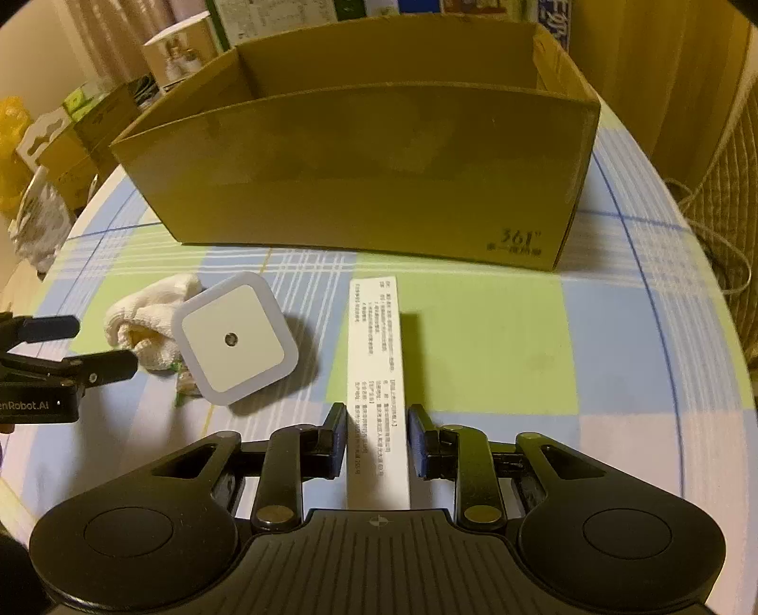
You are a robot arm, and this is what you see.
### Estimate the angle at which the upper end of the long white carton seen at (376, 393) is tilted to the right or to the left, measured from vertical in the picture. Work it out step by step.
Ends: upper (375, 277); lower (377, 510)
Result: to the left by 1°

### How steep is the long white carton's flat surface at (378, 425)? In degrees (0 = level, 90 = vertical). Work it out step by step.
Normal (right, down, forward): [-0.14, -0.59, -0.79]
Up: [-0.14, -0.55, -0.82]
Result: 3°

